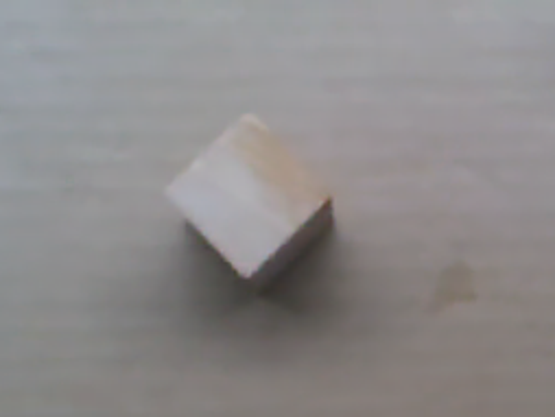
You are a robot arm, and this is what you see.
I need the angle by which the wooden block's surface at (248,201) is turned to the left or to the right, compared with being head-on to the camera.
7° left.

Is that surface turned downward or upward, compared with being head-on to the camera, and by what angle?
13° up.

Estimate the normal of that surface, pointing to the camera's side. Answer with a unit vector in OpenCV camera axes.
x=-0.09, y=-0.23, z=-0.97

